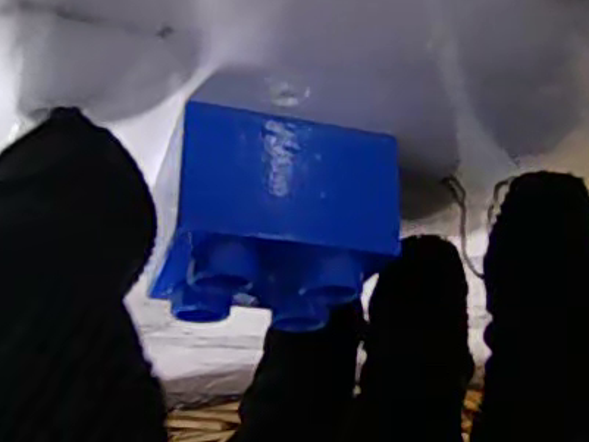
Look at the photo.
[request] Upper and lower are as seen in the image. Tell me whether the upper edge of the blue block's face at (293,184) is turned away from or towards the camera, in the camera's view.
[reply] Away
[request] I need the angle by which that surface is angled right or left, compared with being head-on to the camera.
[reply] 18° right
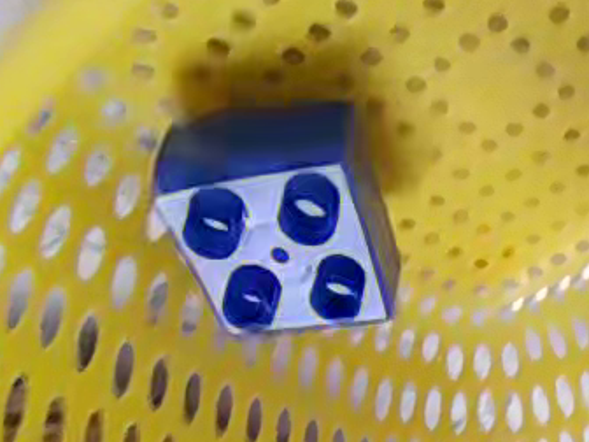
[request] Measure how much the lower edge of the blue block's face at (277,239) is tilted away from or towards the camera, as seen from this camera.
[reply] 37° away
